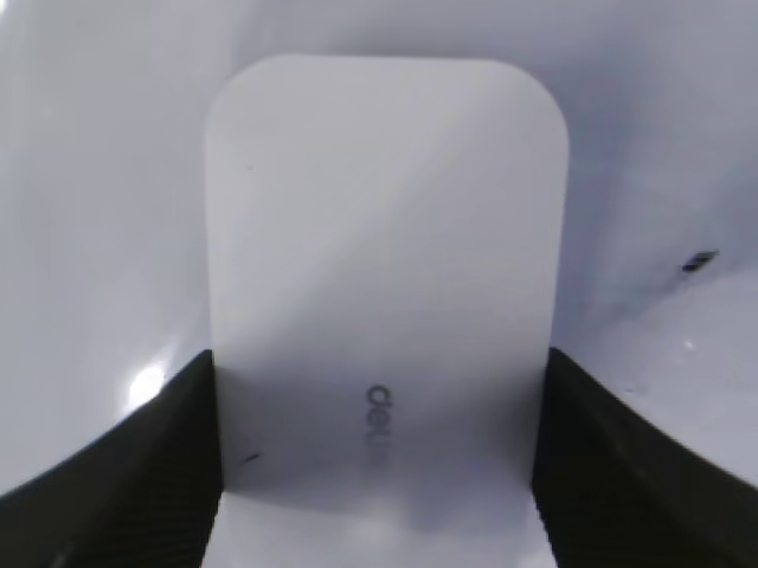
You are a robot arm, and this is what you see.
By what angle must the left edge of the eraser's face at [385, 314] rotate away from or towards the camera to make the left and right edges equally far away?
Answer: turn it 1° away from the camera
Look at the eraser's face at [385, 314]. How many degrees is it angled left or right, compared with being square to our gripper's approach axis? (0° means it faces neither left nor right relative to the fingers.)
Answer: 1° left
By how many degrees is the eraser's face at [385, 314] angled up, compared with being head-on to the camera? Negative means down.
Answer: -20
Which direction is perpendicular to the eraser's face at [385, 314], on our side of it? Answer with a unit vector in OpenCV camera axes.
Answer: (0.00, 0.29, -0.96)
